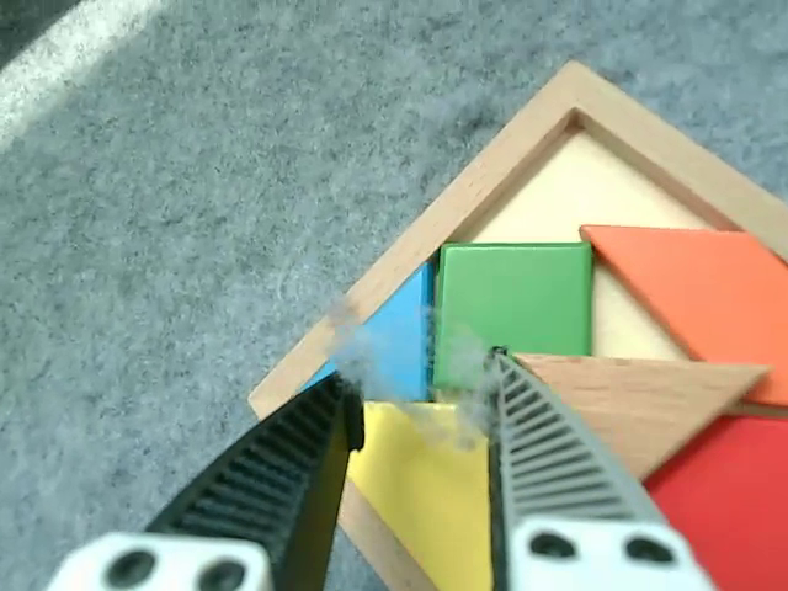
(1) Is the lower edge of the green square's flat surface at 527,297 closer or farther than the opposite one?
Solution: closer
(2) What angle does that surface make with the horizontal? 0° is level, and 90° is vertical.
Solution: 1°
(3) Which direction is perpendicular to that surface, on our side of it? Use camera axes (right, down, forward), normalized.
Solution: [-0.27, -0.20, -0.94]
